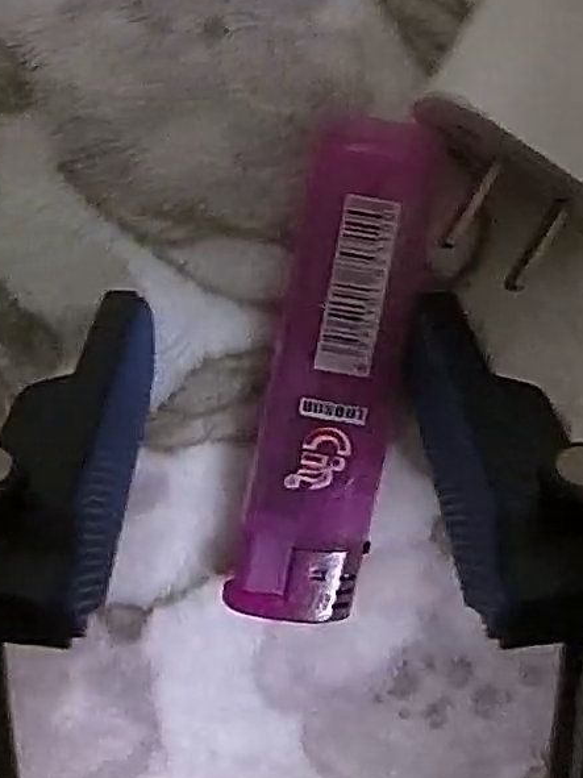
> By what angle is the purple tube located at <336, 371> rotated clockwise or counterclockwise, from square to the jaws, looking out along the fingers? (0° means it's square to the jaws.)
12 degrees clockwise.
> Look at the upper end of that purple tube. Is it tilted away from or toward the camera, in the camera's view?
Toward.
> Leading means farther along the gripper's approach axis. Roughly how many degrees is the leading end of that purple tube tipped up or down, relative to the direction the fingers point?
65 degrees up.
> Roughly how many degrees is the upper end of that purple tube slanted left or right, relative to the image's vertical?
12 degrees right.
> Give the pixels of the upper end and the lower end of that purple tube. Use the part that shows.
<386, 118> and <278, 621>
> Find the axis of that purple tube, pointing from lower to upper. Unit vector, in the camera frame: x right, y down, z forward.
[0.20, -0.97, -0.16]
